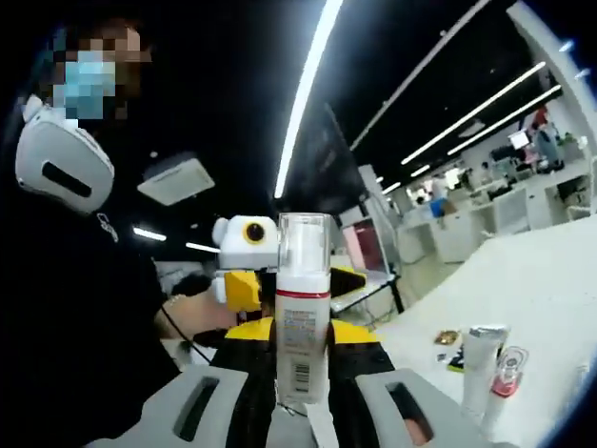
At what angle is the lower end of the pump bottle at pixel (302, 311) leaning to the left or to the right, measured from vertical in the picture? 3° to the left
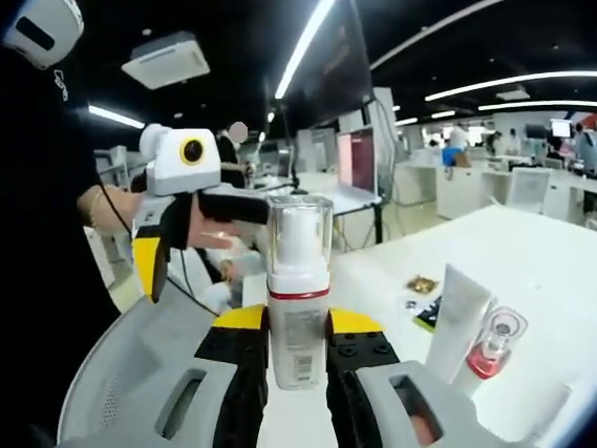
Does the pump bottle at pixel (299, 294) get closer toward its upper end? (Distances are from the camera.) Yes
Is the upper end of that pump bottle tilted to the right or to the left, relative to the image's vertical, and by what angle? 0°
